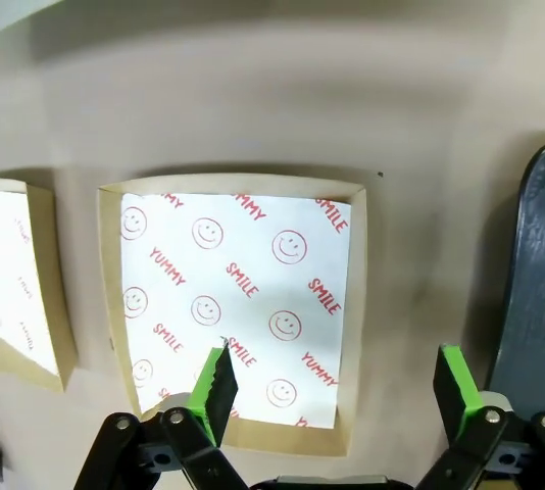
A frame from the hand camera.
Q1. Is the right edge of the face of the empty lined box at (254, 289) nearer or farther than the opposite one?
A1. Nearer

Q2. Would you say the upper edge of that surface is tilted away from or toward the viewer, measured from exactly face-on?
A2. Toward

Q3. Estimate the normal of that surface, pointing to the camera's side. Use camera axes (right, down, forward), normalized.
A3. [-0.22, 0.20, -0.96]

